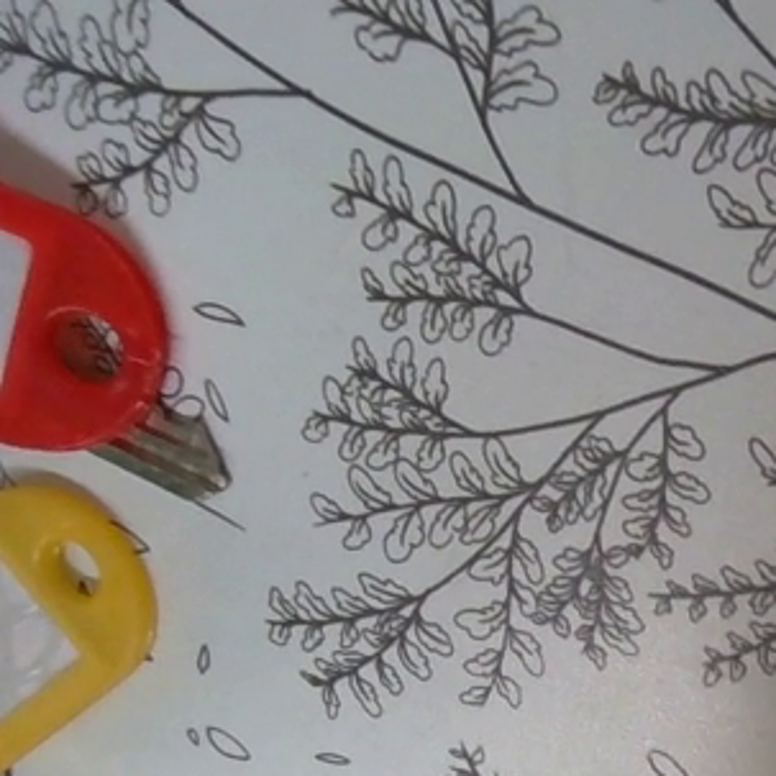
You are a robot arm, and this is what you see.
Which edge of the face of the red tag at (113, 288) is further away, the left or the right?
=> left
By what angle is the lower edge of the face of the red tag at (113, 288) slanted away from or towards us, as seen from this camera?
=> away by 3°
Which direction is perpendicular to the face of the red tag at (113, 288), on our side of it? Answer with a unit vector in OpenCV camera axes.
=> [-0.37, 0.10, -0.92]
